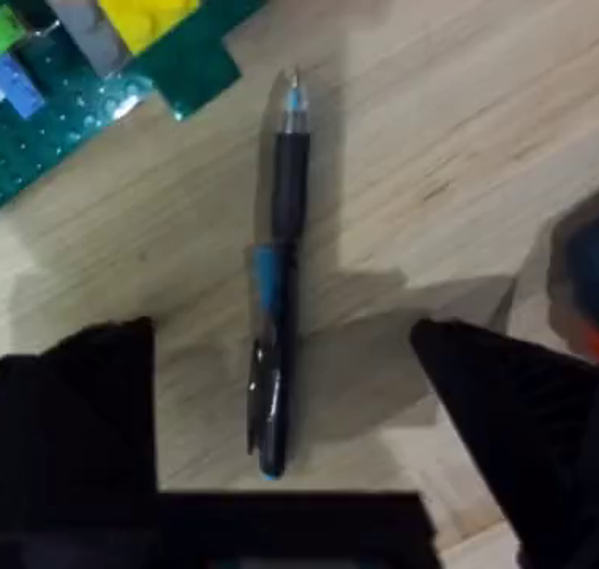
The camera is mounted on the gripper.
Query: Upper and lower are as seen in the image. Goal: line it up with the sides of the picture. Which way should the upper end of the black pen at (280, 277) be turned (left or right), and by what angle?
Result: turn it left by 5°
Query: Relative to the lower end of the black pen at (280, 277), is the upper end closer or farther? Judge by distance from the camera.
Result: closer
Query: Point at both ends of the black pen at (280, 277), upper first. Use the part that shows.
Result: (297, 71) and (264, 477)
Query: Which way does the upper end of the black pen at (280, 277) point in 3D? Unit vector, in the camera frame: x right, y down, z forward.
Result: [0.08, -0.95, -0.29]
